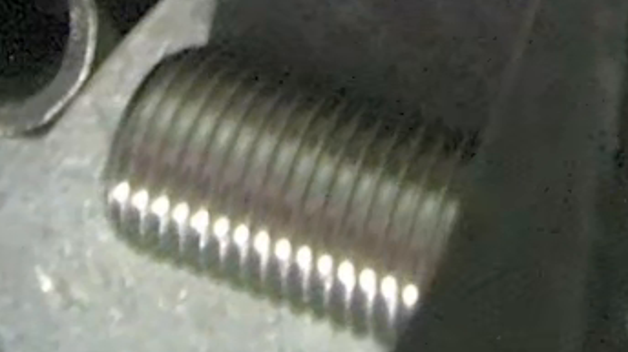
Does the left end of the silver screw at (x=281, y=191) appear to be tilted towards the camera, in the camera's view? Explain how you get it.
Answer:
Ends: left (x=117, y=128); right (x=443, y=254)
Axis, right to left (right, down, forward): (-0.89, -0.34, 0.31)
Result: Nope.
